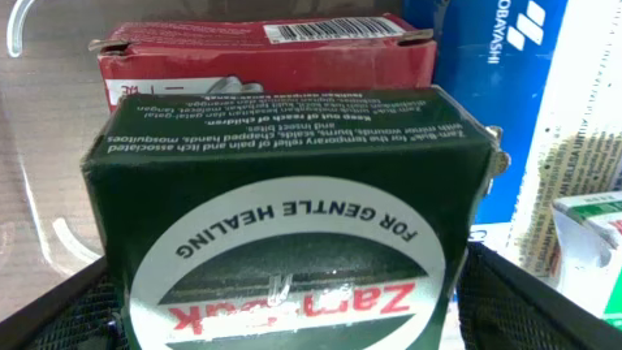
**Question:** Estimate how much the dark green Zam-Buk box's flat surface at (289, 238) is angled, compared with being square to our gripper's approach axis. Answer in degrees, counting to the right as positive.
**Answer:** 7

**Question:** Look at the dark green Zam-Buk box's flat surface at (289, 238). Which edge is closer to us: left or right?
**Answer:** the left edge

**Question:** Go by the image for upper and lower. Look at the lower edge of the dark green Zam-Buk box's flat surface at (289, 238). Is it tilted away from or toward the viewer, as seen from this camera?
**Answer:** away

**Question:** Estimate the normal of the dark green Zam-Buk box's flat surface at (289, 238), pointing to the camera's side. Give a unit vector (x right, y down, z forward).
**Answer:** (0.15, 0.51, -0.85)

